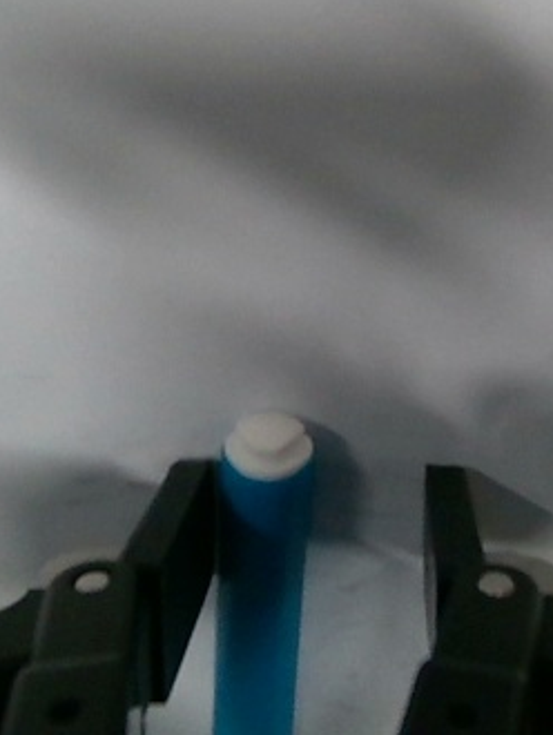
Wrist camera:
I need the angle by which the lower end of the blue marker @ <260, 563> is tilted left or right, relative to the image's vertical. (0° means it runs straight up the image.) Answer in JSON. {"direction": "left", "degrees": 2}
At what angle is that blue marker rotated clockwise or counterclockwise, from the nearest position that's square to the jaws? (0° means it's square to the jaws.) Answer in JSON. {"direction": "clockwise", "degrees": 4}
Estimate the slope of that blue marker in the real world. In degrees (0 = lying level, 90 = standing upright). 2°
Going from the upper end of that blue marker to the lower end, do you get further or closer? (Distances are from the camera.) Further
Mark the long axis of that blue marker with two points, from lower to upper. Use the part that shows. <255, 734> and <265, 412>
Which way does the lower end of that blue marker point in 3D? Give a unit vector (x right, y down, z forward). x=-0.02, y=0.91, z=0.42
